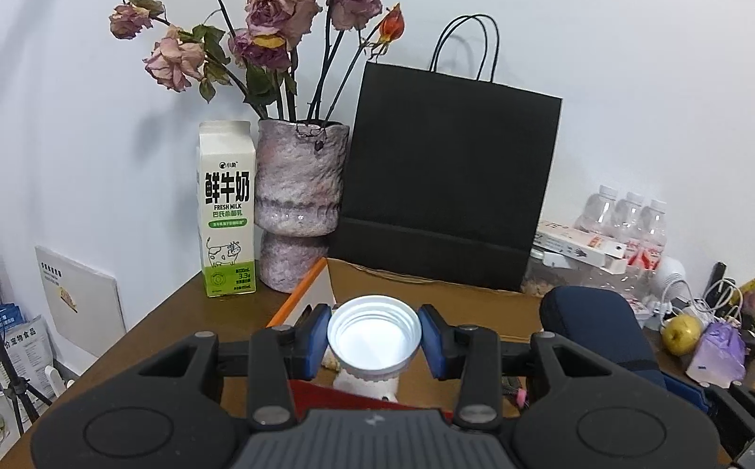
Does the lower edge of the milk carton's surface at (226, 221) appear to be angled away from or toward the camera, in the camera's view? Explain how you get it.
Normal (right, down, forward): [0.52, 0.33, -0.79]
Result: Away.
